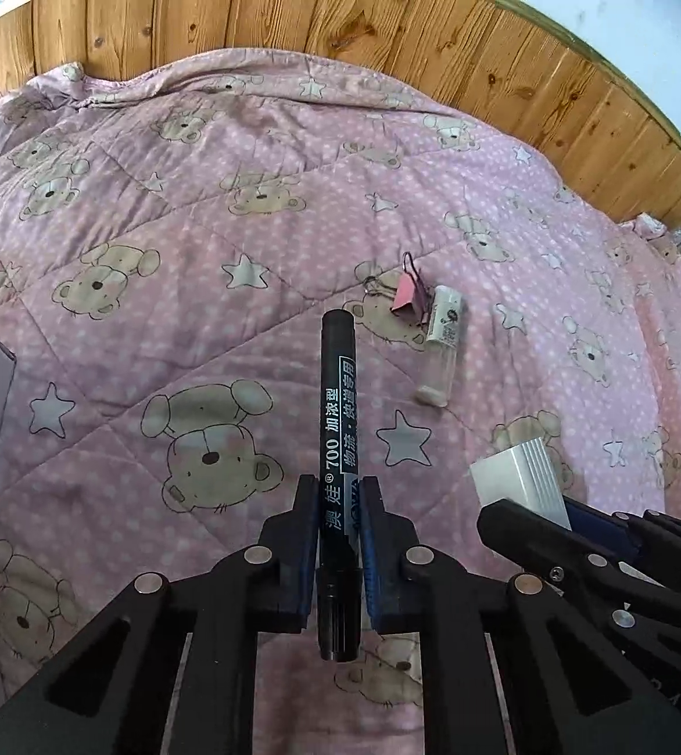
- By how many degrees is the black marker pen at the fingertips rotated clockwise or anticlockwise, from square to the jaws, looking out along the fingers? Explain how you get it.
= Ends: upper (340, 309); lower (339, 661)
Axis, lower to upper (right, down, forward): (0.00, -0.89, 0.46)
Fingers: (-0.02, -0.22, 0.98)
Result: 0°
